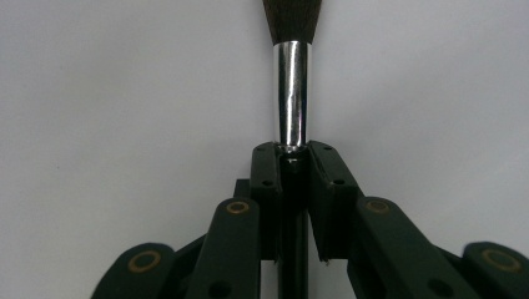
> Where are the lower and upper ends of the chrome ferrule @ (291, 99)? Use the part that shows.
(290, 152) and (293, 41)
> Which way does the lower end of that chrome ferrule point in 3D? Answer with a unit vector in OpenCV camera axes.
x=-0.02, y=0.99, z=0.17
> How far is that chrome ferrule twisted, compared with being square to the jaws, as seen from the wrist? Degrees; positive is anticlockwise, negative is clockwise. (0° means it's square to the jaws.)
-1
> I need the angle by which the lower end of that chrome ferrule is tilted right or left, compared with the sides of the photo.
2 deg left
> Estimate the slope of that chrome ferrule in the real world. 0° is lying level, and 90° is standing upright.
7 deg
